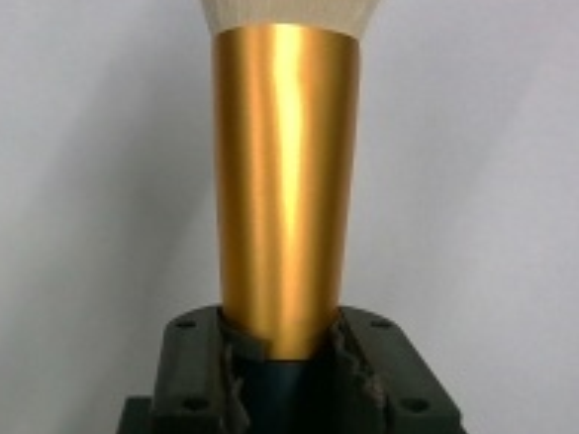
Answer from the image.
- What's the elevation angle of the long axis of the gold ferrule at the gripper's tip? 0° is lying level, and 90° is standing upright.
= 26°
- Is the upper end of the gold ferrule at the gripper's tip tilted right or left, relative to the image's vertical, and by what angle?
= 2° right
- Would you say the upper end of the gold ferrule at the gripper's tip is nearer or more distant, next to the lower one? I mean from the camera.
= nearer
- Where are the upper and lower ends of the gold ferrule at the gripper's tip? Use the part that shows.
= (289, 24) and (280, 358)
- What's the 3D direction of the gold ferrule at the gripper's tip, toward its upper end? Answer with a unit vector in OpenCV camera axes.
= (0.02, -0.98, -0.20)
